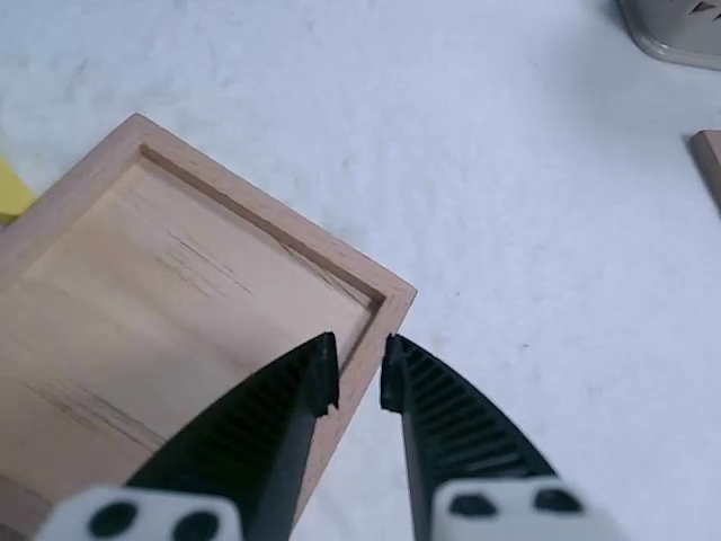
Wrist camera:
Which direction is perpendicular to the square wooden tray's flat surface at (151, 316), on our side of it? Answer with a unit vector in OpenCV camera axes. (0.24, -0.41, -0.88)
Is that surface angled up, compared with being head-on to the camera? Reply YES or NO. YES
